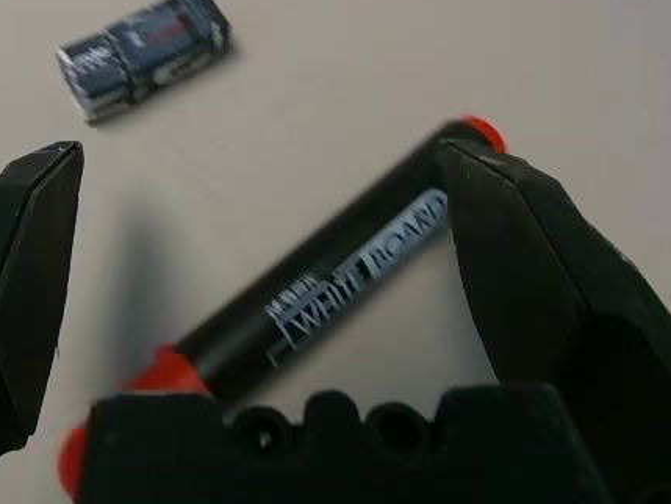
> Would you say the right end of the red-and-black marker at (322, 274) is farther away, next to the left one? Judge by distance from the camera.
yep
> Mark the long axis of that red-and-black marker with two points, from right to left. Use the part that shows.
(492, 126) and (149, 424)
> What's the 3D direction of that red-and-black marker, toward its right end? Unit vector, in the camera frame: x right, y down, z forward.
[0.71, -0.61, 0.36]
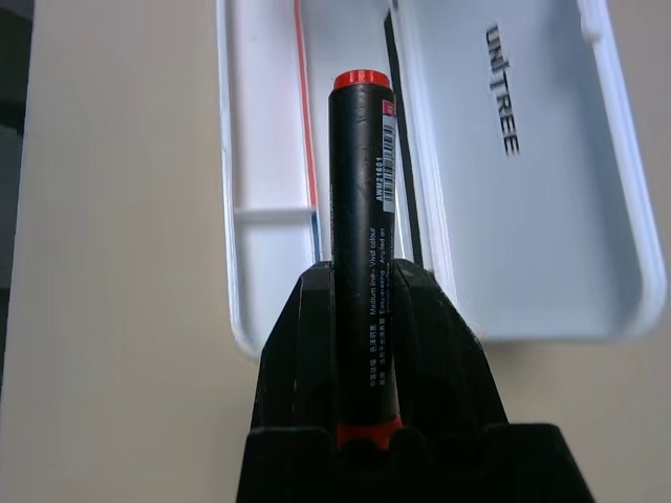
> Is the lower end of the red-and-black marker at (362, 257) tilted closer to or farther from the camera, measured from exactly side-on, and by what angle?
3 degrees closer to the camera
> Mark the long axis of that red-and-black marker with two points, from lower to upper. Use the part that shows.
(365, 447) and (359, 69)
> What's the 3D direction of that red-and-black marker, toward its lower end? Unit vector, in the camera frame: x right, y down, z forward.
[0.01, 1.00, -0.06]
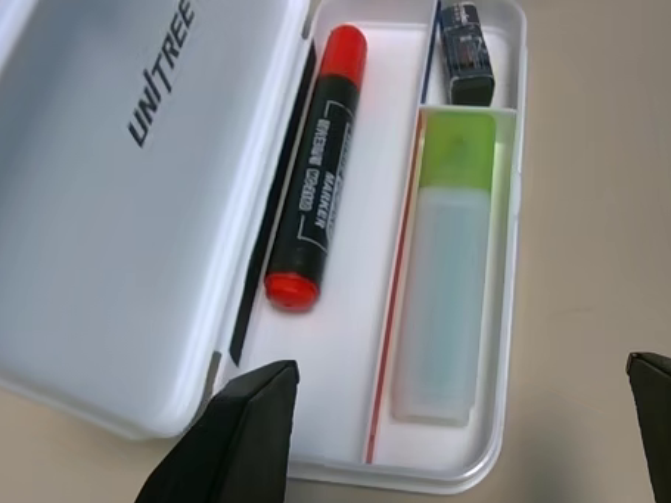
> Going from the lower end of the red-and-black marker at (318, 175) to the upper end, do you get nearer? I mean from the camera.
nope
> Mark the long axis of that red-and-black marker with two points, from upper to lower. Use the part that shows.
(353, 26) and (287, 309)
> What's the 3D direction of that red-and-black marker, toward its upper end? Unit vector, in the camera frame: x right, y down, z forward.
[0.18, -0.83, 0.54]
